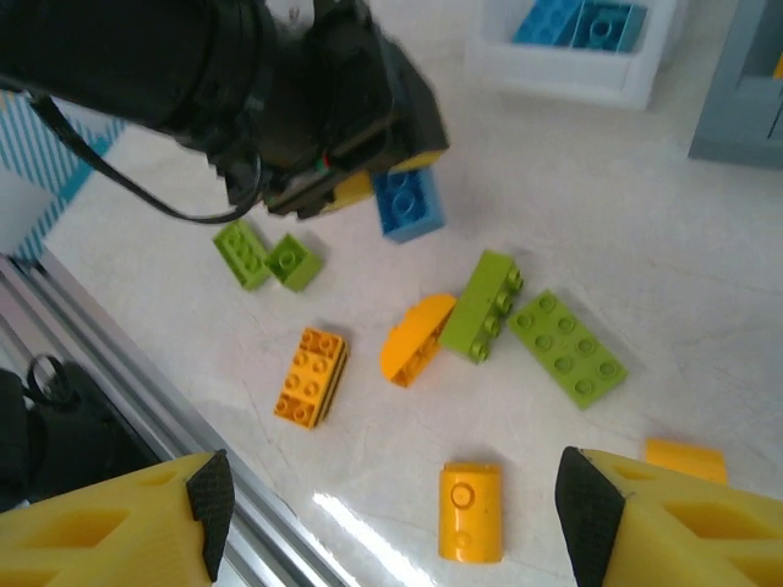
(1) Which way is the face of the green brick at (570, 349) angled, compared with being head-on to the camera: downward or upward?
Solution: Up.
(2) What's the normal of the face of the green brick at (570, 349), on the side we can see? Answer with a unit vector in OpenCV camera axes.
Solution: [-0.36, -0.33, -0.88]
